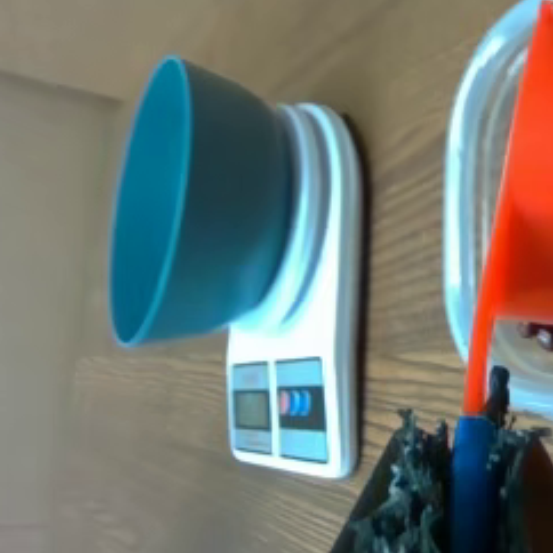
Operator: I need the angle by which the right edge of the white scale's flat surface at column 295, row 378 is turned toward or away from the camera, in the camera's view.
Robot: toward by 66 degrees
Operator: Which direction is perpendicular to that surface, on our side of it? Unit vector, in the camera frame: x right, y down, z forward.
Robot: x=-0.92, y=0.00, z=-0.39
